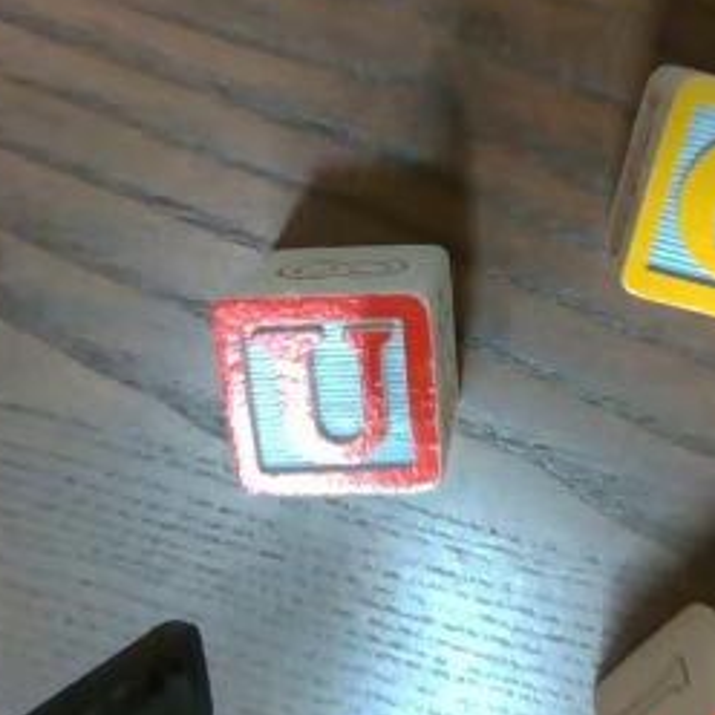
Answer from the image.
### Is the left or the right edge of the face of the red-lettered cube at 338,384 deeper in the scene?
Left

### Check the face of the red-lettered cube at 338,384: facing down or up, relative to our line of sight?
Down

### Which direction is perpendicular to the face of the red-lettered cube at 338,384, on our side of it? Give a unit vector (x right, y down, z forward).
(-0.19, 0.34, -0.92)

